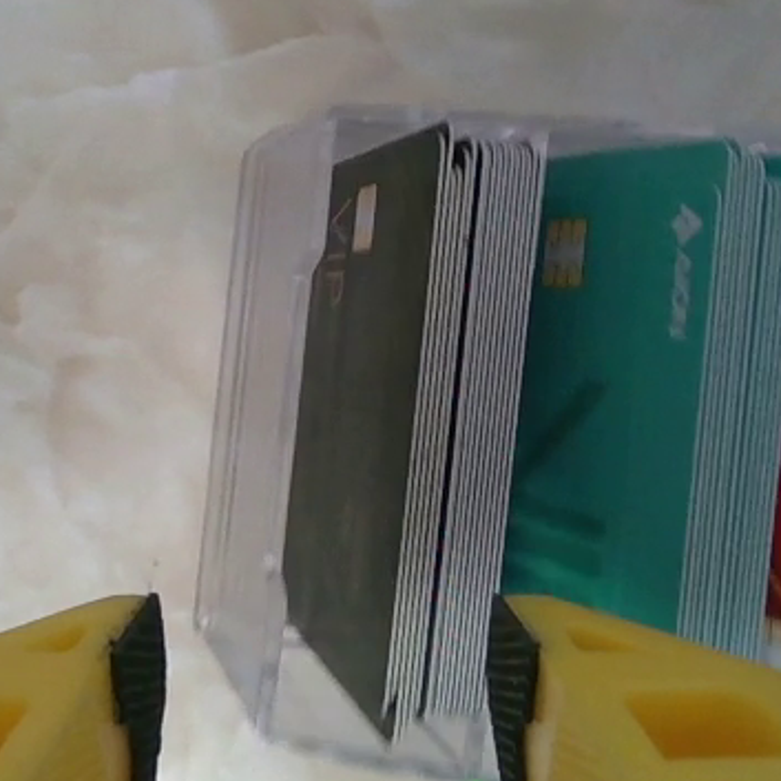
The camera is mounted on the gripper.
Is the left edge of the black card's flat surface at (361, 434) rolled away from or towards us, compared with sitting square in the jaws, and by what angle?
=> 66 degrees away from us
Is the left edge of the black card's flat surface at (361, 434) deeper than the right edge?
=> Yes
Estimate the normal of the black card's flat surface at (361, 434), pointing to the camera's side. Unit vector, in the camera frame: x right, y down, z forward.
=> [-0.88, -0.07, -0.46]
